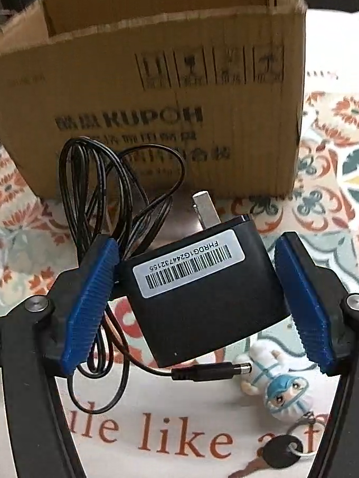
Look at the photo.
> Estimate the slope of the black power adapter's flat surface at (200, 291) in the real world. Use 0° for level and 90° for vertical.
18°
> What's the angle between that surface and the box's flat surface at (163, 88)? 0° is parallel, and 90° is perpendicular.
76°
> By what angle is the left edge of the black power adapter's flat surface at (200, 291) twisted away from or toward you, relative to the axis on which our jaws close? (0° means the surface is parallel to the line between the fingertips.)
Toward by 1°
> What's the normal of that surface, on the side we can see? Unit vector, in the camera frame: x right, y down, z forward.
[-0.03, -0.29, -0.96]
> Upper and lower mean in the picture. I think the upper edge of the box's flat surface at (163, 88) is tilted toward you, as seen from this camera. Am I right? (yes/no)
Yes
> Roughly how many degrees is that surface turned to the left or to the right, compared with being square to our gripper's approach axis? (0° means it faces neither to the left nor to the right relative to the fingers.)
Left by 6°
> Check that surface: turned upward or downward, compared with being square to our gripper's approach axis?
Down
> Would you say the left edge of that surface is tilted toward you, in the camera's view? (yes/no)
No
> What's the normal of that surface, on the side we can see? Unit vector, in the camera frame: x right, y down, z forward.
[-0.11, 0.86, -0.50]
